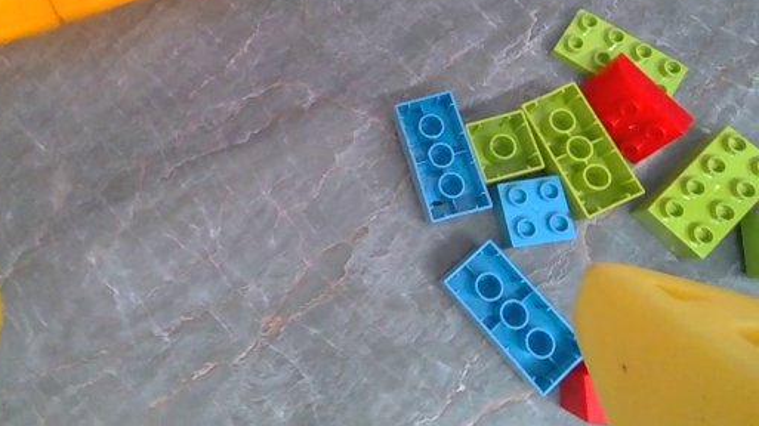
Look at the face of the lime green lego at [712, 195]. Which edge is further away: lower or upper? upper
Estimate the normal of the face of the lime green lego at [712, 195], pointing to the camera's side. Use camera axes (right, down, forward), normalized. (0.04, -0.12, -0.99)
